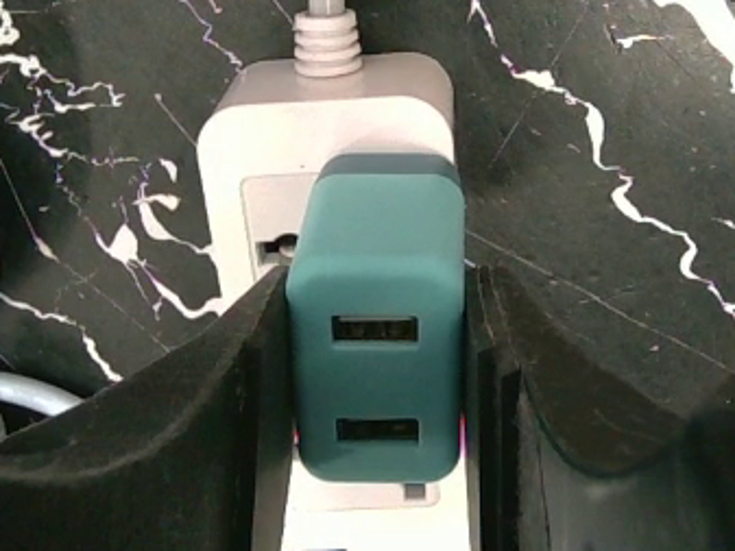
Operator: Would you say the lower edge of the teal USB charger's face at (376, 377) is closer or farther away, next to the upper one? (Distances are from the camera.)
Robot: farther away
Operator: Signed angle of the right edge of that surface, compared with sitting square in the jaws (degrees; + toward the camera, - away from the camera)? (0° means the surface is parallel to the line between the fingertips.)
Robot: 3
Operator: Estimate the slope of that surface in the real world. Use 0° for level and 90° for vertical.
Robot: 5 deg
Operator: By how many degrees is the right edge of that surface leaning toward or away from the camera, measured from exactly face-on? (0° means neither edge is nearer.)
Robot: 5 deg toward
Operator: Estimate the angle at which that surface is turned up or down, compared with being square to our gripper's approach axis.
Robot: 32 deg up
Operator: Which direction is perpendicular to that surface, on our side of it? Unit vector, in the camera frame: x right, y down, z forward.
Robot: x=-0.09, y=0.41, z=-0.91
